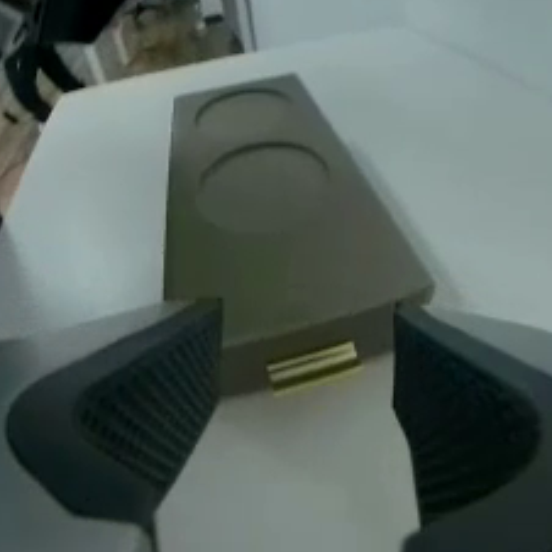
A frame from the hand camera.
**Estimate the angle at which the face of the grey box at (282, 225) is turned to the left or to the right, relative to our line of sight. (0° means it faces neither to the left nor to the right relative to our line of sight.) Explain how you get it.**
Normal (right, down, forward): [-0.13, -0.57, -0.81]
Result: 9 deg left.

